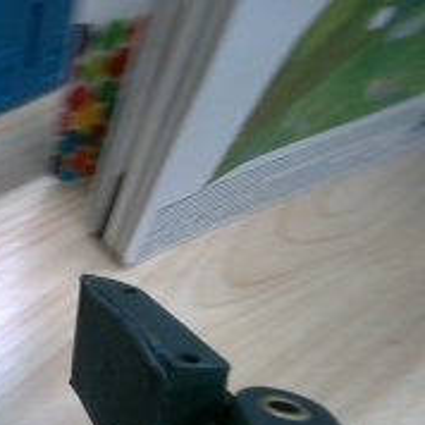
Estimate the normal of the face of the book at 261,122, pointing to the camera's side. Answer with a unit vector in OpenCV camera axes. x=0.69, y=0.61, z=-0.40
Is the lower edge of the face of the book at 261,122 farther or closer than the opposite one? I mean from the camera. Farther.
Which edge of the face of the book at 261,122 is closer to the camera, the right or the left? Left.
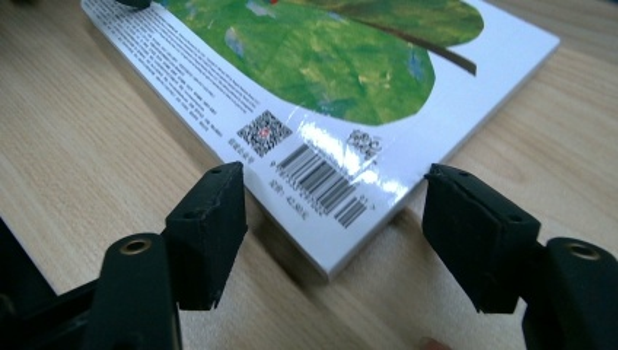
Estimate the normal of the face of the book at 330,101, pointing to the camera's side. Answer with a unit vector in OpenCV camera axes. x=-0.06, y=-0.42, z=-0.90
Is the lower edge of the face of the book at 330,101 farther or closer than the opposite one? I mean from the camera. Closer.
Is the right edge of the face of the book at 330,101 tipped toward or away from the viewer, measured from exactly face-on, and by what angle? 1 deg toward.
